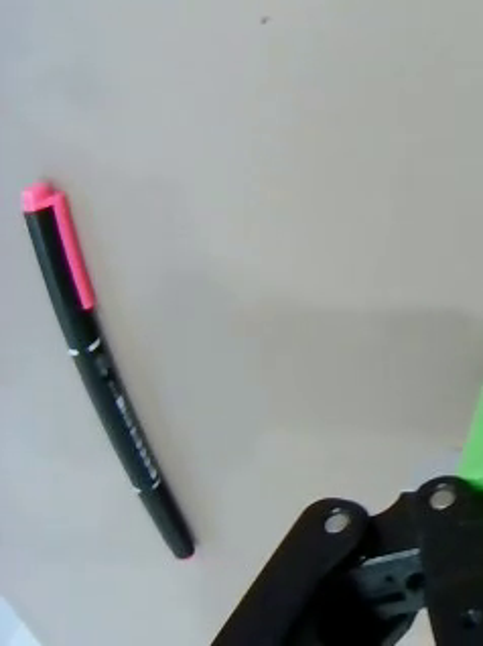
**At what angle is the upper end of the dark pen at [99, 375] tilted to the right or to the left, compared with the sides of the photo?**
Left by 22°.

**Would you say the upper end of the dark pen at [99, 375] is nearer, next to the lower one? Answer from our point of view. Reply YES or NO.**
YES

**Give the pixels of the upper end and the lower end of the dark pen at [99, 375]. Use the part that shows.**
[35, 184] and [188, 556]

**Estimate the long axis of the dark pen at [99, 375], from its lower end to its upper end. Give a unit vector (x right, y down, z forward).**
x=-0.26, y=-0.86, z=-0.44

